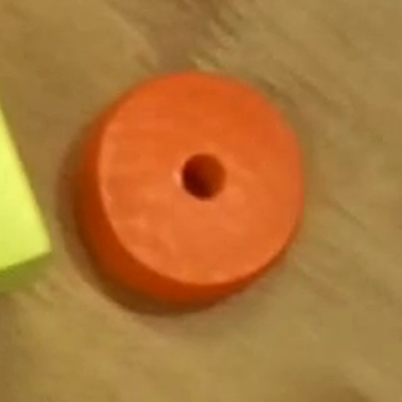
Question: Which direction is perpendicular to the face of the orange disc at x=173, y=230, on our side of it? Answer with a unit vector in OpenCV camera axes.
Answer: [0.36, -0.27, -0.89]

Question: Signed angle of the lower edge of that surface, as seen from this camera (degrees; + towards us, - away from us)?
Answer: 16

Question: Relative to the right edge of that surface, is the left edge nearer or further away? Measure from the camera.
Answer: Nearer

